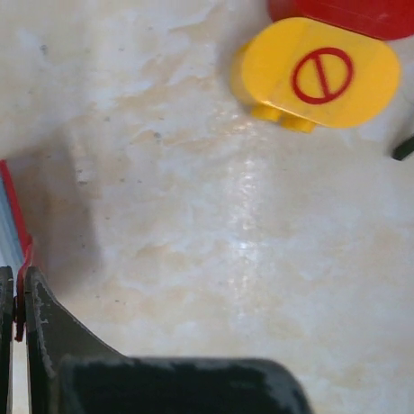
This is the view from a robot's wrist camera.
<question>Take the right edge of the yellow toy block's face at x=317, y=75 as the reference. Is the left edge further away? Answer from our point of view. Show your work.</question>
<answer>Normal (right, down, forward): (0.09, 0.24, -0.97)
Result: no</answer>
